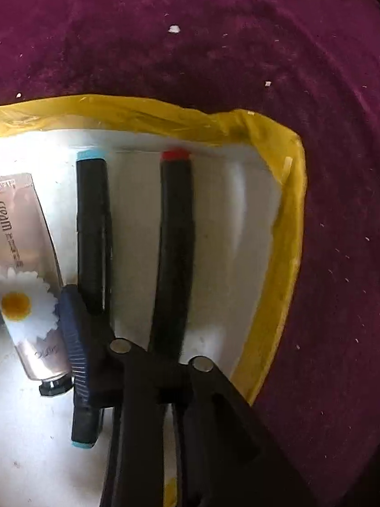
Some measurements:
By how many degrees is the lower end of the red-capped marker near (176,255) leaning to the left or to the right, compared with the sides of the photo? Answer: 3 degrees to the left
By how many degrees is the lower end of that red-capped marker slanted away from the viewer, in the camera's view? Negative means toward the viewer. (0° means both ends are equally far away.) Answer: 4
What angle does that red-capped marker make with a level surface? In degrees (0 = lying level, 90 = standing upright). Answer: 2 degrees
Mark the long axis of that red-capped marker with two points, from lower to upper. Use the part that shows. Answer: (163,359) and (174,150)
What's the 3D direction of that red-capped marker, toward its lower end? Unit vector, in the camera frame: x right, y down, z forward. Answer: [-0.04, 1.00, 0.05]
